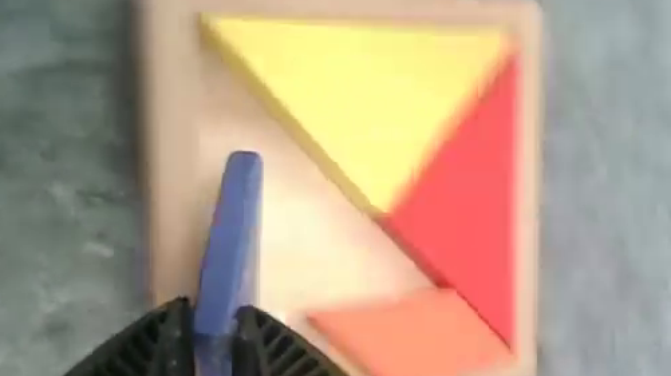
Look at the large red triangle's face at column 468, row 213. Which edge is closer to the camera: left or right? The left edge
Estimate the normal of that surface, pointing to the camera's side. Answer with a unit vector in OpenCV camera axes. (0.56, 0.05, -0.83)
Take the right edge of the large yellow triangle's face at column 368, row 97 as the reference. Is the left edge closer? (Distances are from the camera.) Yes
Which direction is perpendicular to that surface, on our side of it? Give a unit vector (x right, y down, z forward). (0.56, 0.04, -0.83)
